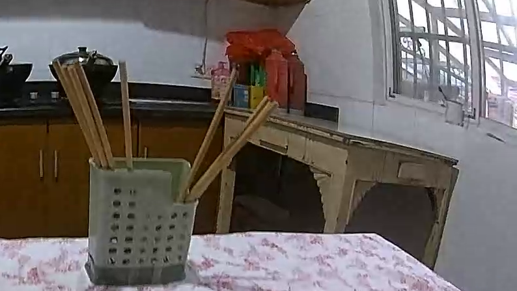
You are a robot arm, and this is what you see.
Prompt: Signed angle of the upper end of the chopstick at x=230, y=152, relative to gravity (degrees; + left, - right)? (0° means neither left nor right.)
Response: -34

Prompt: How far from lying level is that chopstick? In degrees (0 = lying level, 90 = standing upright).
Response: 55 deg

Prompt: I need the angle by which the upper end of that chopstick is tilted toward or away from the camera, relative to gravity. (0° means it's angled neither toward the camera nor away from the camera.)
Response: toward the camera by 12 deg

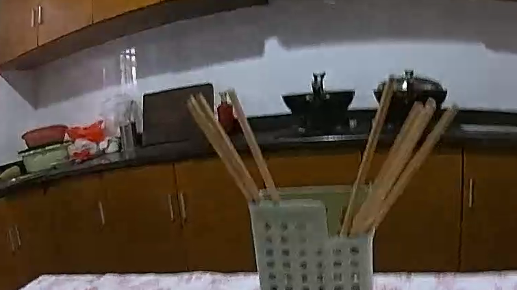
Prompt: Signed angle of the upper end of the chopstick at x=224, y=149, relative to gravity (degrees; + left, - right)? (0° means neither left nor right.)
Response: 26

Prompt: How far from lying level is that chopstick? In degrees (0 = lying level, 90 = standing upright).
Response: 63 deg

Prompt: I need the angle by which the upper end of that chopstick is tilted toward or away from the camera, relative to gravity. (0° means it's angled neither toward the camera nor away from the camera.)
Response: toward the camera by 8 deg

